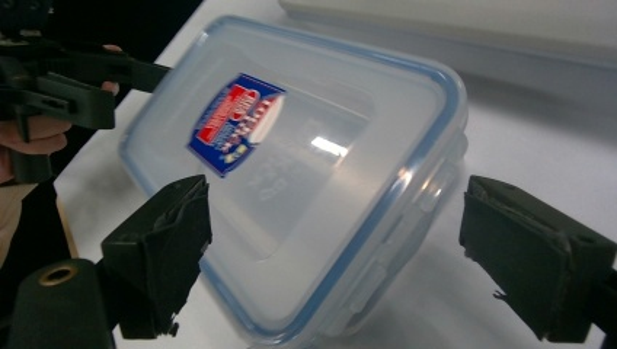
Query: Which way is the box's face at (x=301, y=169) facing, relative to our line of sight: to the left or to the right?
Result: left
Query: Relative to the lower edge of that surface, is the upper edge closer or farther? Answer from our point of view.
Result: farther
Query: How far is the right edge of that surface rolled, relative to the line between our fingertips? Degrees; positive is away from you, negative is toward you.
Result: -27
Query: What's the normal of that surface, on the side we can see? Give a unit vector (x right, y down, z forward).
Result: x=-0.45, y=-0.41, z=-0.79
